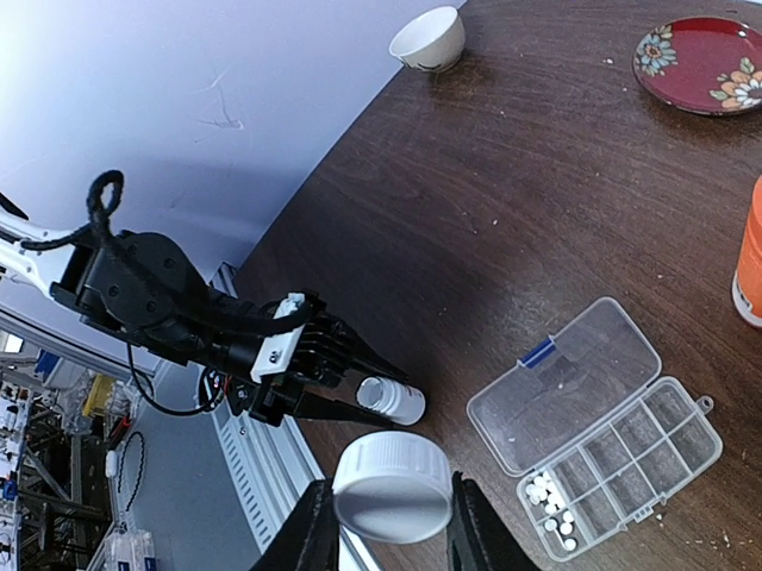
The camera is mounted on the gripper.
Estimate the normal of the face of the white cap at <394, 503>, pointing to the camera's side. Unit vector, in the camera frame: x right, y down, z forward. x=-0.03, y=0.32, z=-0.95
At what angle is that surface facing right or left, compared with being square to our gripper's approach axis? 0°.
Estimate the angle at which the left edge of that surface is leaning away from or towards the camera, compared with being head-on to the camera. 0°.
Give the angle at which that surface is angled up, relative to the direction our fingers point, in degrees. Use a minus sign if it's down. 6
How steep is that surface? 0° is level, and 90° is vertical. 58°.
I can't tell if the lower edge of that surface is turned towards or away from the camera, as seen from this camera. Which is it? Away.
